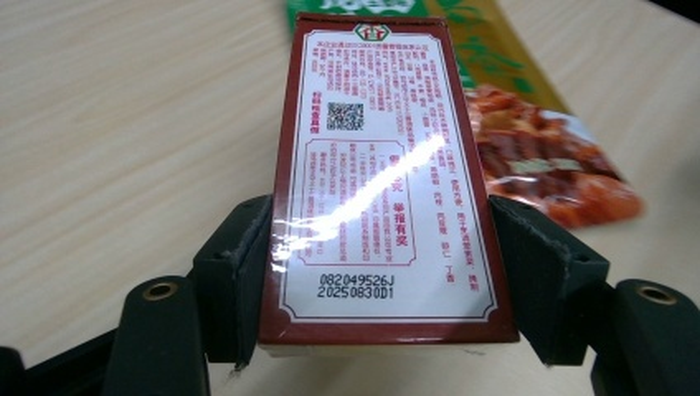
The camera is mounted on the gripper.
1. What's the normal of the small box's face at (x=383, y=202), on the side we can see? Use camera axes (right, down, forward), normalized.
(0.07, -0.51, -0.86)
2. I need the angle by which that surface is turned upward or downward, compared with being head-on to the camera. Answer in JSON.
{"direction": "up", "degrees": 30}
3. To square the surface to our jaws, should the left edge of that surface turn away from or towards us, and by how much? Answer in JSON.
{"turn": "away", "degrees": 4}
